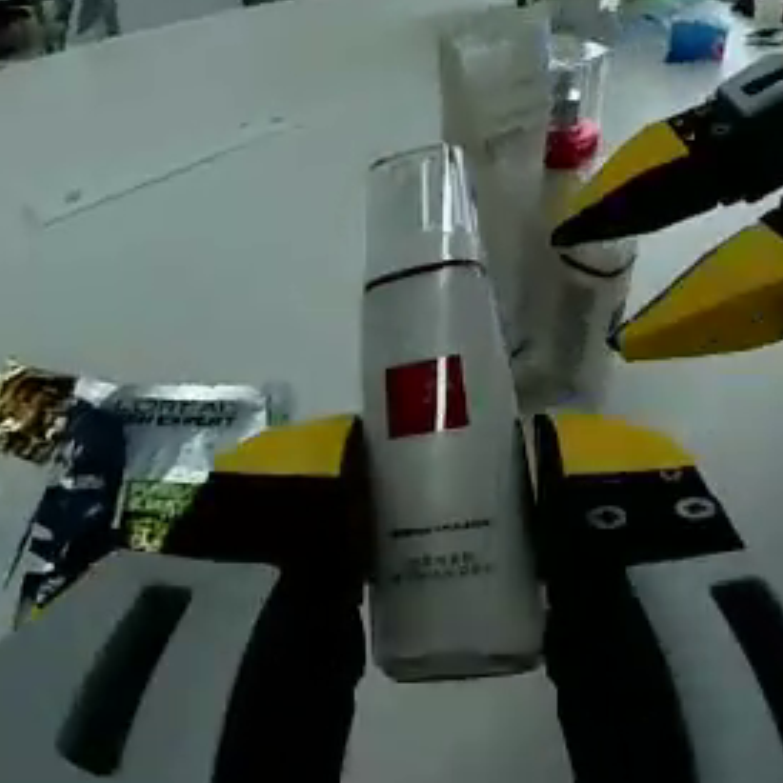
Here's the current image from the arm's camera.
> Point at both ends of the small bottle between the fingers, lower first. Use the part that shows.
[462, 678] and [420, 147]
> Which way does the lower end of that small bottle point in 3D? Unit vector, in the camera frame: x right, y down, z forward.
[0.02, 0.90, -0.45]
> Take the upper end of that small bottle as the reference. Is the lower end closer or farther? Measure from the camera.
closer
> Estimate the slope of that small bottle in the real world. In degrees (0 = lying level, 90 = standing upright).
16°
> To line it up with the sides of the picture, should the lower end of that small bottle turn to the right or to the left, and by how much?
turn it left by 5°
